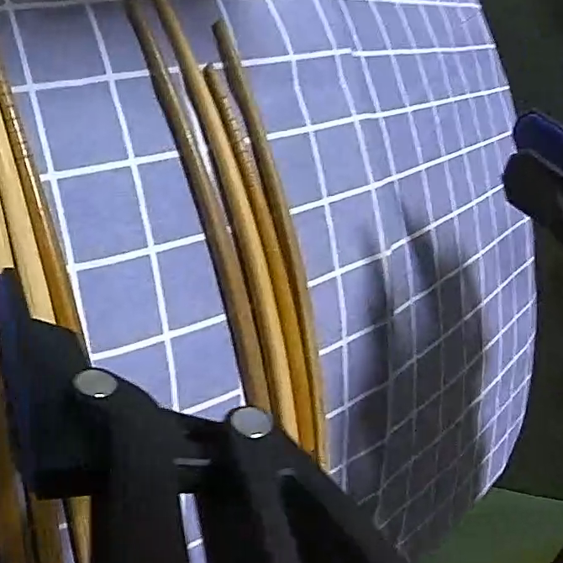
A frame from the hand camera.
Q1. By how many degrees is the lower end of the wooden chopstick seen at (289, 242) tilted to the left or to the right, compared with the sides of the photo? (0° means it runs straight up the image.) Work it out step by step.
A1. Ends: lower (322, 469); upper (213, 23)
Result: 14° to the right

